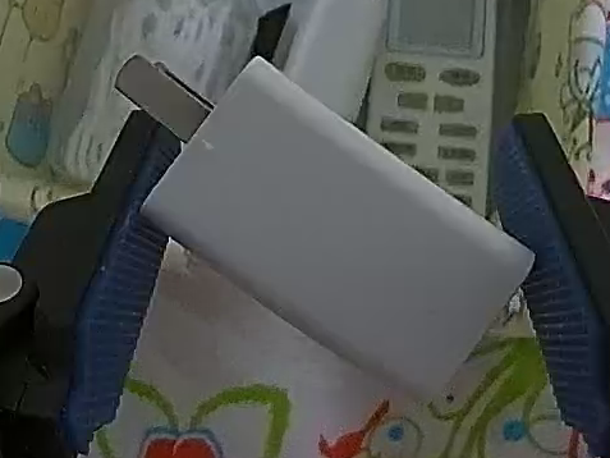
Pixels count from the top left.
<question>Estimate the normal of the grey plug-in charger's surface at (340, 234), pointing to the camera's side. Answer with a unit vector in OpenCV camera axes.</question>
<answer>(-0.09, 0.11, -0.99)</answer>
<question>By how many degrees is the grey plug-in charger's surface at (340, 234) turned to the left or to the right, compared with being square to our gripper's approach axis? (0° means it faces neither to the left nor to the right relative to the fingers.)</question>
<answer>3° left.</answer>
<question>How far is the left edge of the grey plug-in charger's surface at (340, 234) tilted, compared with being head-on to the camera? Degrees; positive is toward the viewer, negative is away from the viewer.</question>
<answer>-2</answer>
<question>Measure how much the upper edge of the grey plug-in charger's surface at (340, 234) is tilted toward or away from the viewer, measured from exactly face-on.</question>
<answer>7° toward.</answer>
